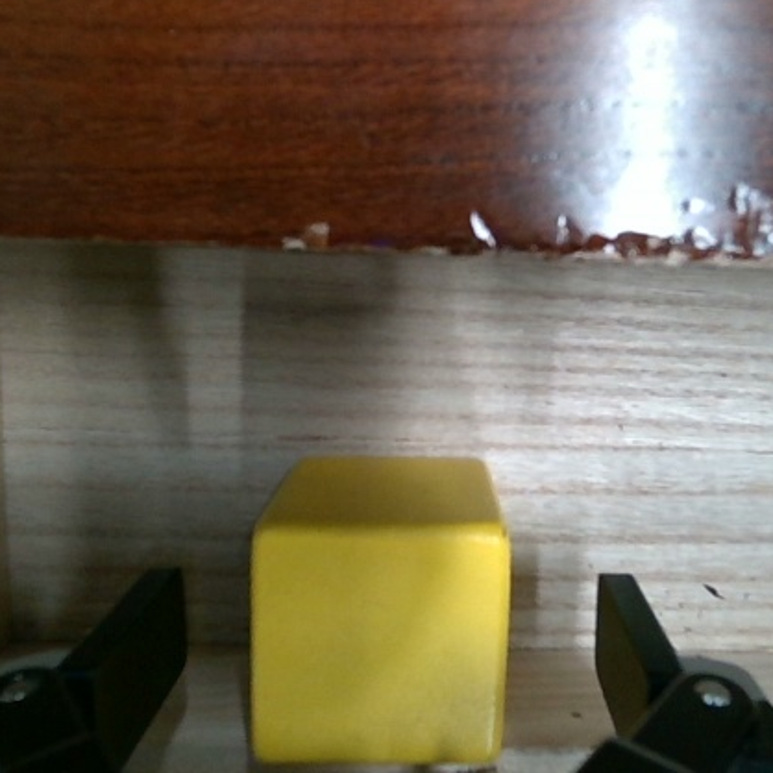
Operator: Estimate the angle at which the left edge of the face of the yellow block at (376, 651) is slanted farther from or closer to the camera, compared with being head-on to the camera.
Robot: farther from the camera by 3°
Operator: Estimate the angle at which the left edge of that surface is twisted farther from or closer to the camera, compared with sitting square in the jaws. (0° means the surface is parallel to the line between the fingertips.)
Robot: closer to the camera by 1°
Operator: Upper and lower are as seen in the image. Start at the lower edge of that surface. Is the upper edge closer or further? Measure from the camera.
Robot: closer
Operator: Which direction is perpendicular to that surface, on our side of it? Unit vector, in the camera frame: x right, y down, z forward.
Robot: x=-0.05, y=0.14, z=-0.99
